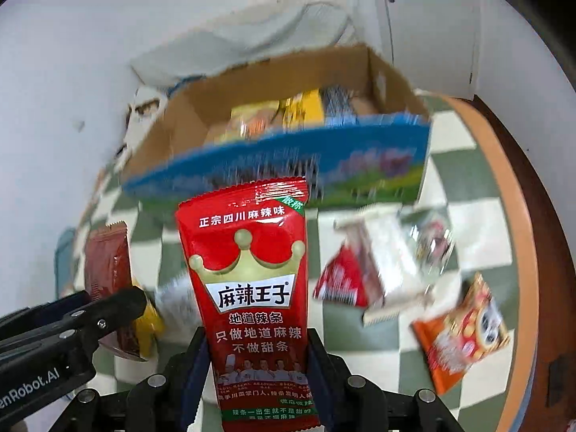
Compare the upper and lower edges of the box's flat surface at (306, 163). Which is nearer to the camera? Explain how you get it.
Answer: Normal (right, down, forward): x=-0.05, y=0.84, z=-0.54
Result: Upper
